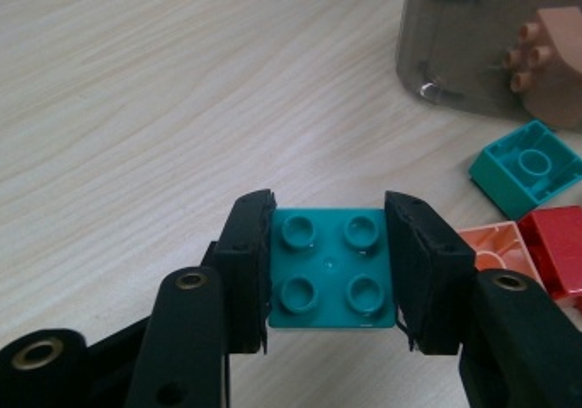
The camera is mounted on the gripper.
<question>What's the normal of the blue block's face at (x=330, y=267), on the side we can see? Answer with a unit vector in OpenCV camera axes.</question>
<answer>[0.03, -0.40, -0.92]</answer>
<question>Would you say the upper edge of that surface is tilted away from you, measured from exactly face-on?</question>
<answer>Yes</answer>
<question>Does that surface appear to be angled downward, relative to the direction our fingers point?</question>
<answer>No</answer>
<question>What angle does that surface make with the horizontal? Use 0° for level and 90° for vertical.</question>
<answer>6°</answer>
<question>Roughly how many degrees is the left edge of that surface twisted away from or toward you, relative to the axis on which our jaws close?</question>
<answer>3° toward</answer>
